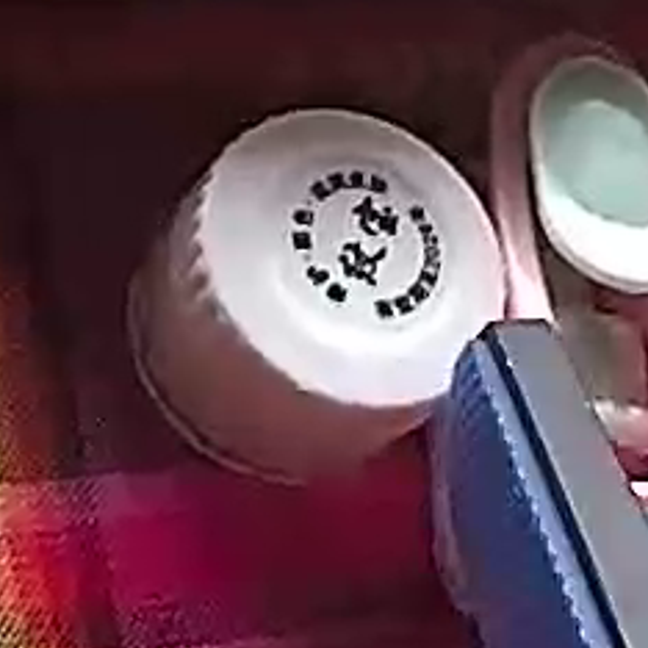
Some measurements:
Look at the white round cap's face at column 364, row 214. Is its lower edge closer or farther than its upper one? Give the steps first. Normal (right, down, forward): [0.38, -0.41, -0.83]
Result: Closer
